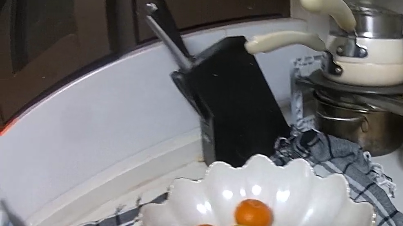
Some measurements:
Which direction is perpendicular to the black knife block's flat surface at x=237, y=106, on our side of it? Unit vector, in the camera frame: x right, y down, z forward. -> x=0.25, y=0.23, z=-0.94
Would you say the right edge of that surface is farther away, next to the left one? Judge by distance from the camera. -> Yes.
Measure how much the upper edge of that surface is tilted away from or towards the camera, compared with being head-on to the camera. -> 14 deg towards.
